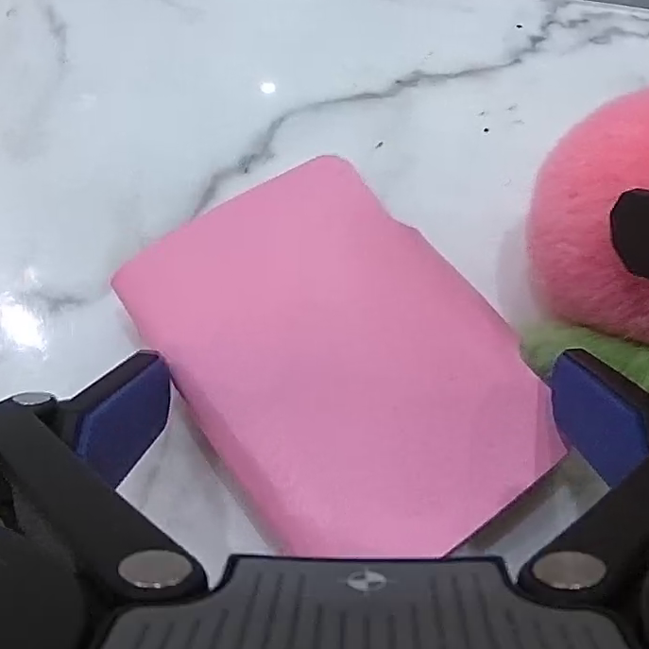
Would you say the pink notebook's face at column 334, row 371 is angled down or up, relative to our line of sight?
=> Up
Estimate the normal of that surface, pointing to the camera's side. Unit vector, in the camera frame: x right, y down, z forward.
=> x=-0.12, y=-0.46, z=-0.88
